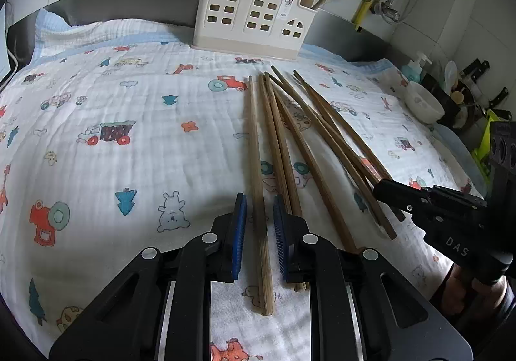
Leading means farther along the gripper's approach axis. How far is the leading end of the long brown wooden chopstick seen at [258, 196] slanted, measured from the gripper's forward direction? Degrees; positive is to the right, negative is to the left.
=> -4
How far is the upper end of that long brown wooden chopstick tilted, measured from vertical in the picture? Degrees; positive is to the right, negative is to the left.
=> -4
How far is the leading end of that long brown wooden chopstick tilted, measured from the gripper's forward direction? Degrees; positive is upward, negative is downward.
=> 34
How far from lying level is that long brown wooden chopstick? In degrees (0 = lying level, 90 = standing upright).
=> 0°
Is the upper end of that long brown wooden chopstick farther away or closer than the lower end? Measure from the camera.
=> farther away
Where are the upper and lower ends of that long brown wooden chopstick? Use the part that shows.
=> [250, 76] and [267, 315]
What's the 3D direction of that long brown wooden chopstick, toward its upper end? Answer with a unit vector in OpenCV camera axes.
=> x=-0.06, y=-0.84, z=0.53
